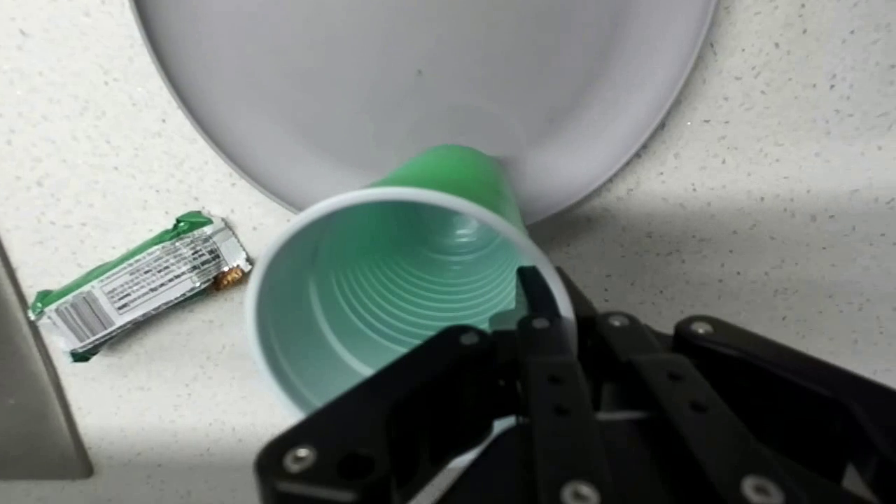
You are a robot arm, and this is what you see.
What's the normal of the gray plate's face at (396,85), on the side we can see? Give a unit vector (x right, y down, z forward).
x=-0.05, y=0.39, z=-0.92
